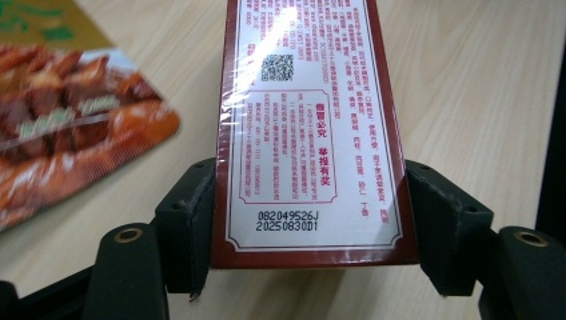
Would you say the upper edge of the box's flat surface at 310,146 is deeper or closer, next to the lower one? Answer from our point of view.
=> Deeper.
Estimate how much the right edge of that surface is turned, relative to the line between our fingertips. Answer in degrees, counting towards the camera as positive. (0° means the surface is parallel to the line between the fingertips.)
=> -1
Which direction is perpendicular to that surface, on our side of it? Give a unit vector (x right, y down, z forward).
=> (0.01, -0.36, -0.93)
